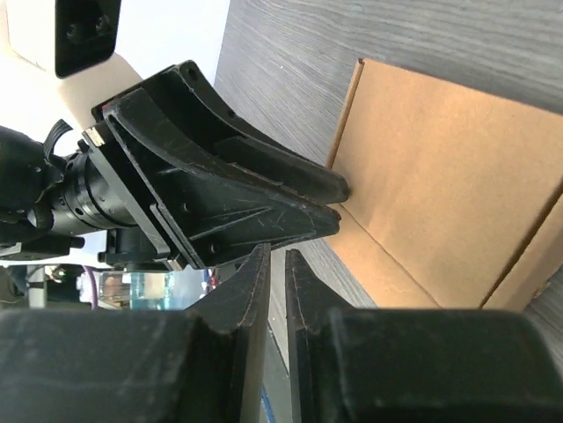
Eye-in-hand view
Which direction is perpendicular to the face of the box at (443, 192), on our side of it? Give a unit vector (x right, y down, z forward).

x=-0.91, y=-0.04, z=-0.42

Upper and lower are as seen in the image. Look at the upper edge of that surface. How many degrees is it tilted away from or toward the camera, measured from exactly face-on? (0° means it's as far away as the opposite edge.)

5° away

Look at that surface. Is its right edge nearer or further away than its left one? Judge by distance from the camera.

Nearer

